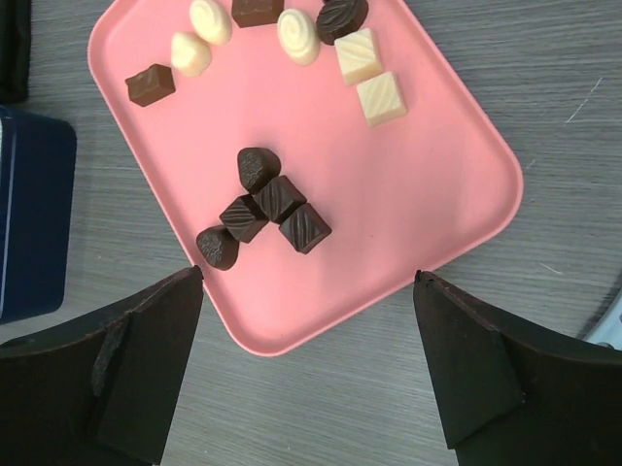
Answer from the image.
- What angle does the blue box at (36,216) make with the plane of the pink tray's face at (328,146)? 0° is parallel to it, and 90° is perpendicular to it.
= 5 degrees
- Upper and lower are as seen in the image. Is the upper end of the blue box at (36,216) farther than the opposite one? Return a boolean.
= false
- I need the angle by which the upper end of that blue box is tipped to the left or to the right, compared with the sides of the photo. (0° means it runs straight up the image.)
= 0 degrees
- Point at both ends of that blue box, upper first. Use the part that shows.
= (35,111) and (36,319)
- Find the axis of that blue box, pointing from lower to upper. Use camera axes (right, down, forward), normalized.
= [0.12, -0.98, -0.18]
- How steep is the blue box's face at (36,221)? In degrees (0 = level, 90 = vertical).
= 89 degrees
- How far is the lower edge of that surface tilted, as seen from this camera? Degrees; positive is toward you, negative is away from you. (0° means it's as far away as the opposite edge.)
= -11
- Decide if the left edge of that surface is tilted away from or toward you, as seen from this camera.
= toward
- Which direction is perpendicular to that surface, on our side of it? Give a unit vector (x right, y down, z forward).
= [0.93, 0.18, -0.32]
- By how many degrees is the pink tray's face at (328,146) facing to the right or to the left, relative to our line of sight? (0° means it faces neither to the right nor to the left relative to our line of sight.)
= 18 degrees left
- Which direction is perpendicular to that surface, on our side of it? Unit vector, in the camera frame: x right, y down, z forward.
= [-0.34, 0.05, -0.94]
